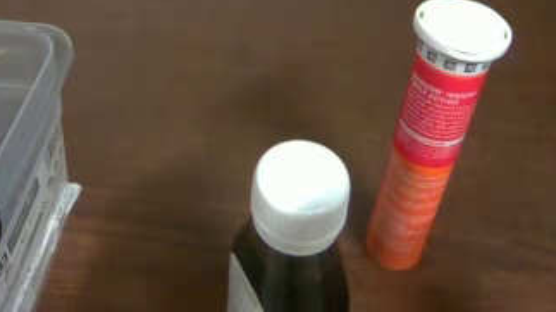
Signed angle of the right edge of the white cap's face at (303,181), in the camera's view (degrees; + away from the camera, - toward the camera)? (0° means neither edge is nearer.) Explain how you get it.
Normal (right, down, forward): x=0.11, y=-0.62, z=-0.78
Result: 10
